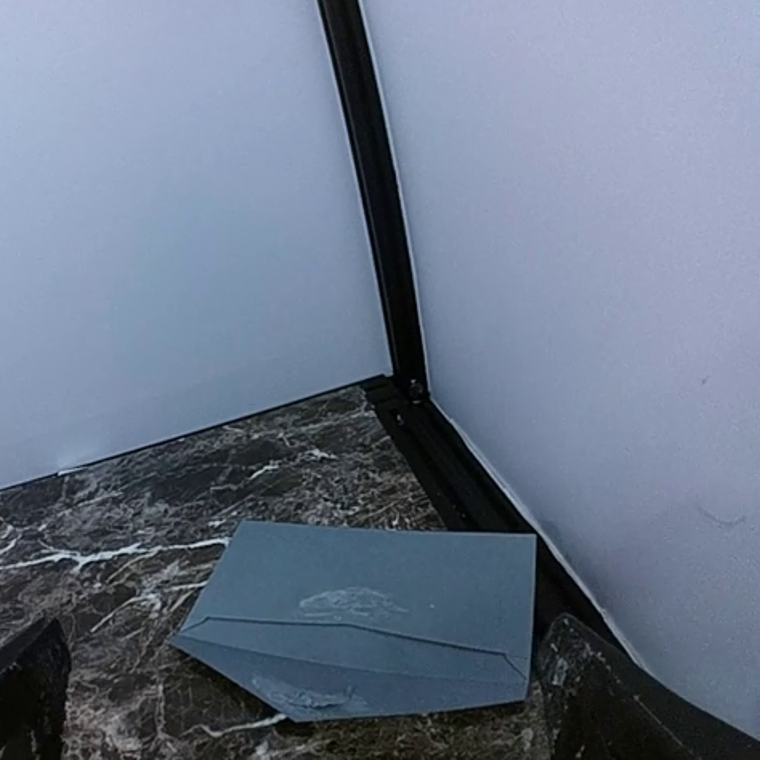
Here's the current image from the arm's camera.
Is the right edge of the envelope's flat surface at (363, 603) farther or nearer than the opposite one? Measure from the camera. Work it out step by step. Normal (right, down, forward): [-0.15, -0.87, -0.46]
Result: nearer
